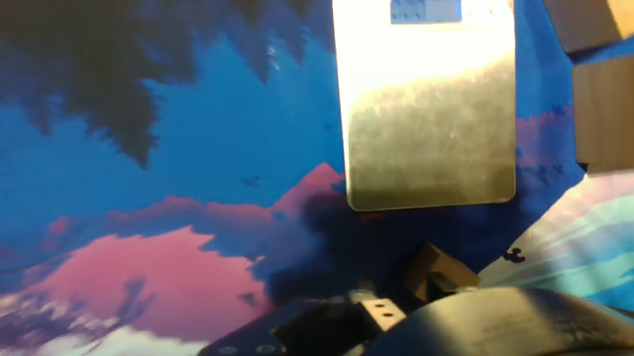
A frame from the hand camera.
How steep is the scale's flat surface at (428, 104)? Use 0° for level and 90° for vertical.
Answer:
1 degree
